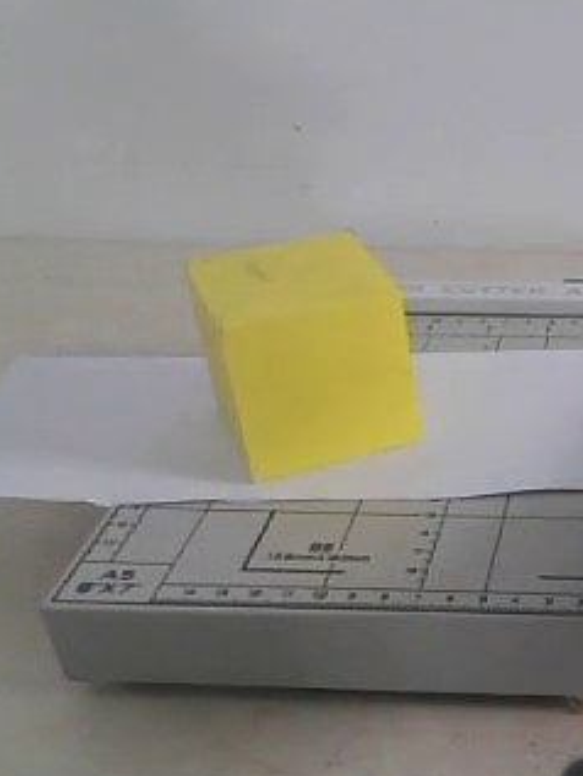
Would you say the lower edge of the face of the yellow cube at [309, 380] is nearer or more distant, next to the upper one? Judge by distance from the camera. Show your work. Normal (right, down, forward): [0.23, 0.42, -0.88]
Result: More distant
